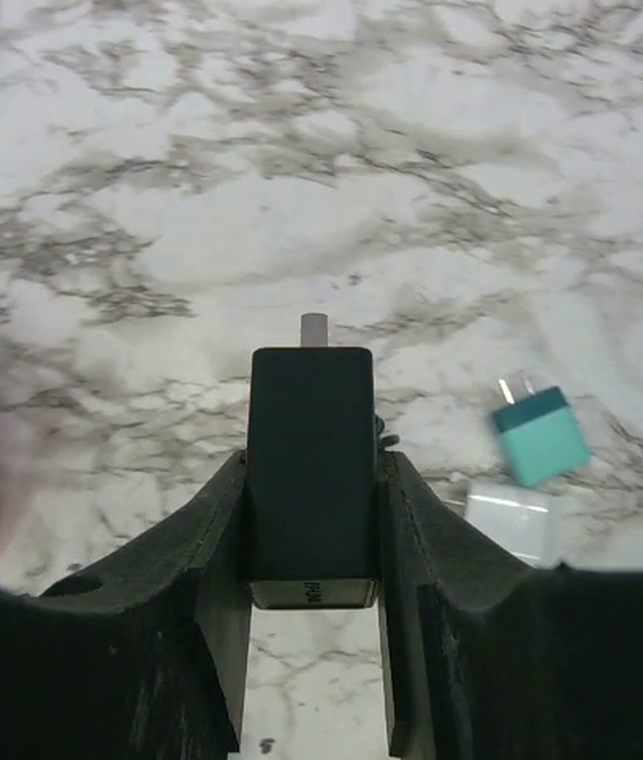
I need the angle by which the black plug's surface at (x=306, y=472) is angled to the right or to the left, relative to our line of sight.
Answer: 5 degrees left
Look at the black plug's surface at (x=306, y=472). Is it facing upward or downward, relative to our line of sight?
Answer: up
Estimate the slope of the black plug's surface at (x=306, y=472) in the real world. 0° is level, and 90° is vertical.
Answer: 18 degrees
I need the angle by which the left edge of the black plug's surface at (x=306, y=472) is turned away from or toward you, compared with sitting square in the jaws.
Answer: 1 degree toward
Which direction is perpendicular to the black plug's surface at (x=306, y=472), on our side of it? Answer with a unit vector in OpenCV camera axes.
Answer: x=-0.05, y=-0.44, z=-0.90
